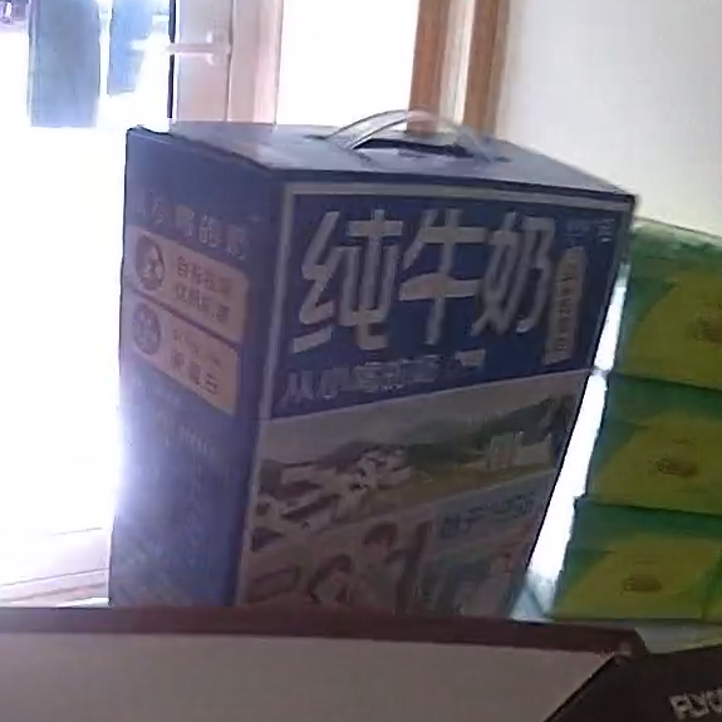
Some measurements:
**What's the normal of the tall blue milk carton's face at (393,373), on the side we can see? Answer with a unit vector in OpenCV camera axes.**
x=0.66, y=0.37, z=-0.65

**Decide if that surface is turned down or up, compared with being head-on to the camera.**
down

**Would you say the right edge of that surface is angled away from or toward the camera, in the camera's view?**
away

